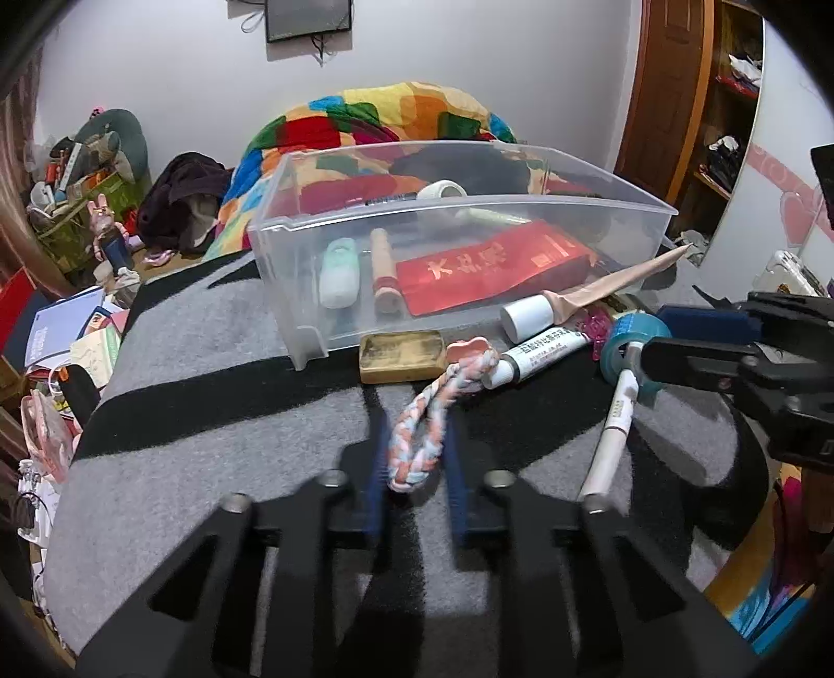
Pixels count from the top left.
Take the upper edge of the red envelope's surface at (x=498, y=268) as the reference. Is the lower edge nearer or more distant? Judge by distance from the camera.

more distant

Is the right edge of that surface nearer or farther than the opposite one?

farther

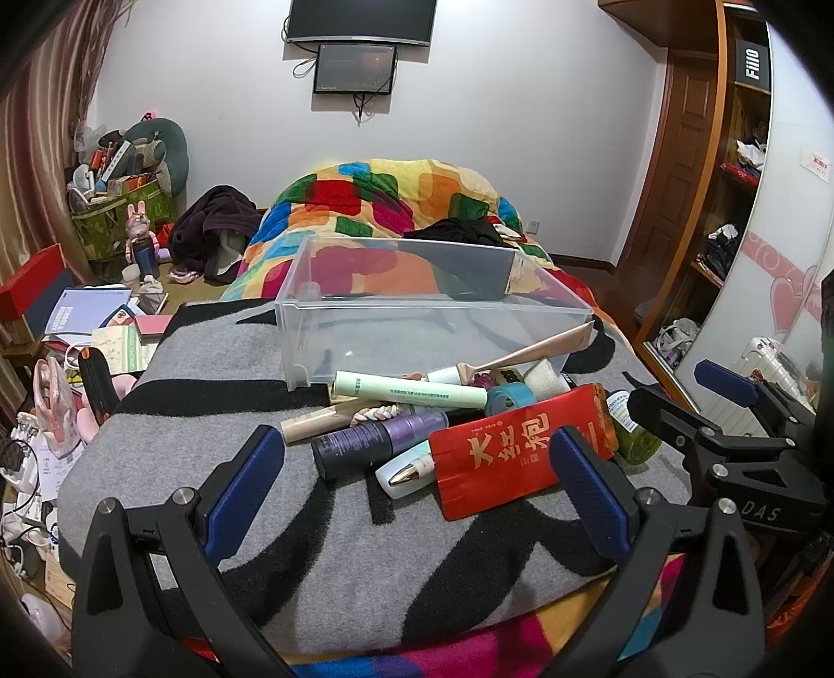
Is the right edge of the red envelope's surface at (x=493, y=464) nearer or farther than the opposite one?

farther

